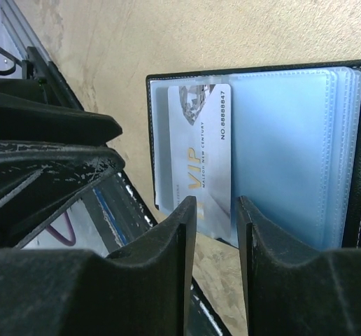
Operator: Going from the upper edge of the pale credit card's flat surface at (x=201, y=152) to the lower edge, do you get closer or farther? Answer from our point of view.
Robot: Farther.
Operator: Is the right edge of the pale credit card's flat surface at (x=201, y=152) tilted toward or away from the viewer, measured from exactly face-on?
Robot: Toward the viewer.
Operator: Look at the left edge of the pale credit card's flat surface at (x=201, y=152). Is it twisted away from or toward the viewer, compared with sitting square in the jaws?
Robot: Away from the viewer.
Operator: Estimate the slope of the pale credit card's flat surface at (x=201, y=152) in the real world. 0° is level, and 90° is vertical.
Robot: 1 degree.
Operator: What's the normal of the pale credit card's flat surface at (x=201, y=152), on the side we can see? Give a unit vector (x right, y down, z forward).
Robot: x=-0.79, y=0.19, z=-0.58
